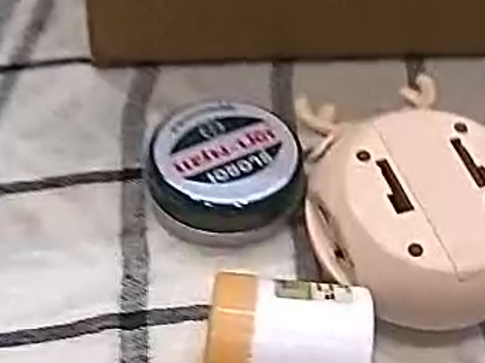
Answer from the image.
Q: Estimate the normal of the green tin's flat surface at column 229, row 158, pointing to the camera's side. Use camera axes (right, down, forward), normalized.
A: (0.04, -0.66, -0.75)
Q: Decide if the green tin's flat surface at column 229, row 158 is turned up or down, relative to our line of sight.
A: Up.
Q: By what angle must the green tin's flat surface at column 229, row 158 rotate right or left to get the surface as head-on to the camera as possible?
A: Turn it left by 2°.
